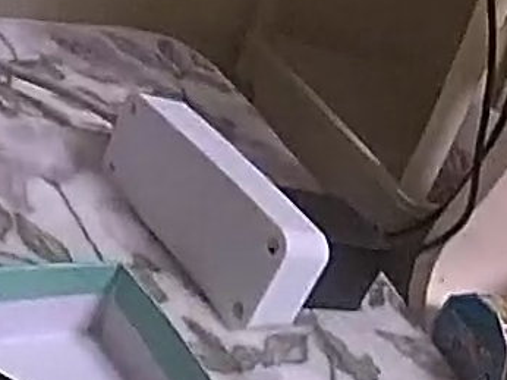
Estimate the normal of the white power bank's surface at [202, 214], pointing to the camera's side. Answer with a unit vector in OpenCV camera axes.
x=-0.66, y=-0.09, z=-0.75
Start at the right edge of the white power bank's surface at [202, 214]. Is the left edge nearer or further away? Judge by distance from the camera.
Further away.
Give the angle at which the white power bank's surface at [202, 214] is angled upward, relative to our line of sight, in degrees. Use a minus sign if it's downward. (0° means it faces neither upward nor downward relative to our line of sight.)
5
